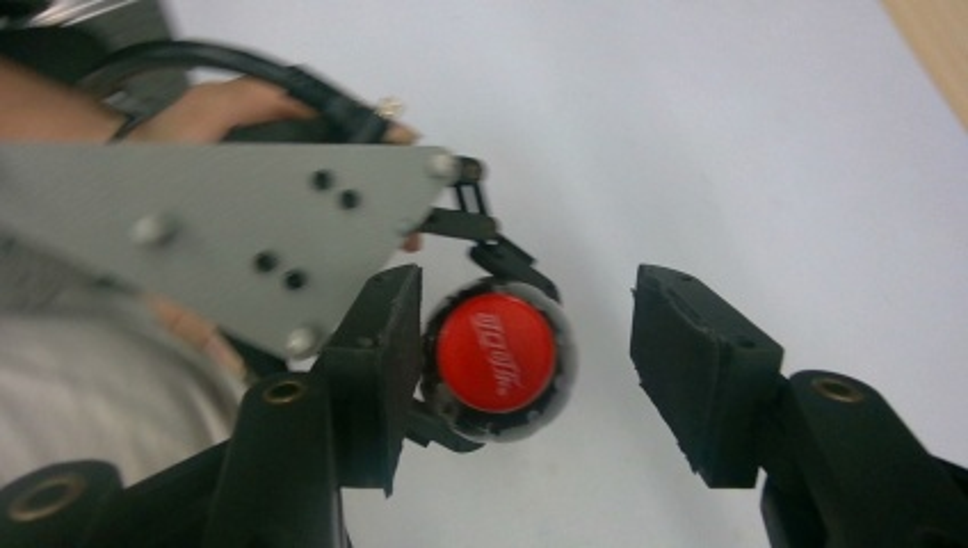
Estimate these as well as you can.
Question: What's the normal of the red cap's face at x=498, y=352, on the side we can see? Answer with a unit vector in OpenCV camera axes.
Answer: [0.01, -0.02, -1.00]

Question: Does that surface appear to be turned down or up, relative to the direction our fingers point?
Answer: up

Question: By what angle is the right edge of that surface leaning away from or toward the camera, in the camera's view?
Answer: away by 2 deg

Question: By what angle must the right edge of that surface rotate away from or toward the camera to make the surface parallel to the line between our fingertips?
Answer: 0 deg

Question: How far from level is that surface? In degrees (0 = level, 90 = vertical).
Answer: 9 deg

